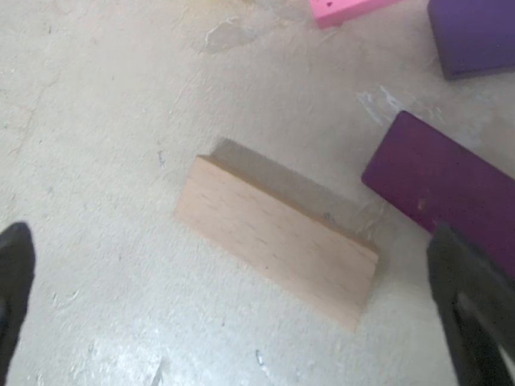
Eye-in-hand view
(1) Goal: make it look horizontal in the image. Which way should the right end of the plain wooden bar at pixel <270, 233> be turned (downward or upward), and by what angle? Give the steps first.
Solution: Ends: right <368, 294>; left <184, 180>
Result: Turn it up by 32°.
